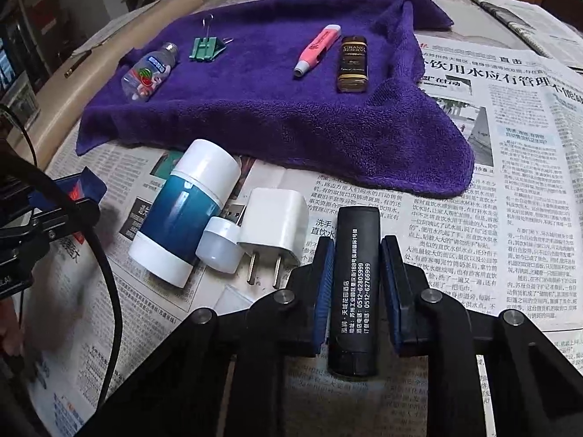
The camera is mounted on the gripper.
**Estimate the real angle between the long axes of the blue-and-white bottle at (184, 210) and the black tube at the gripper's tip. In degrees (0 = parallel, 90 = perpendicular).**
16°

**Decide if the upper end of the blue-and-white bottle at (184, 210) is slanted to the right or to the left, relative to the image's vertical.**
Right

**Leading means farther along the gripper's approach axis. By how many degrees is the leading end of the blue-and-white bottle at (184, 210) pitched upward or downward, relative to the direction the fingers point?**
Up by 46°

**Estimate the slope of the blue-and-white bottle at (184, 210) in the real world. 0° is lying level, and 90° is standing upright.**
4°

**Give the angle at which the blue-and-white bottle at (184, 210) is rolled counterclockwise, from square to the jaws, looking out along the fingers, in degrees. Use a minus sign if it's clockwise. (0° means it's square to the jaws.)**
-24

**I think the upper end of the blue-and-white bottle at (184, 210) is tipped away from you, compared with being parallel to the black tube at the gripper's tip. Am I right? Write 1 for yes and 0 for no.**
0

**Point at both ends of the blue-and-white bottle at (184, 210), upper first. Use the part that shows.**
(220, 147) and (154, 276)

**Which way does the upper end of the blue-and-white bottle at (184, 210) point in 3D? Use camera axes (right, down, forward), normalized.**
[0.39, -0.89, 0.25]

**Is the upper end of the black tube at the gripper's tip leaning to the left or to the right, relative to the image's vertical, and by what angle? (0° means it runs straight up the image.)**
Right by 3°

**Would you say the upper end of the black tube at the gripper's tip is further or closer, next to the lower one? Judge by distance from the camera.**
Further

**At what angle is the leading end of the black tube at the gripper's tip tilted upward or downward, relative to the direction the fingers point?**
Up by 40°

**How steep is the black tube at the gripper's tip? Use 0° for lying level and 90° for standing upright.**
0°

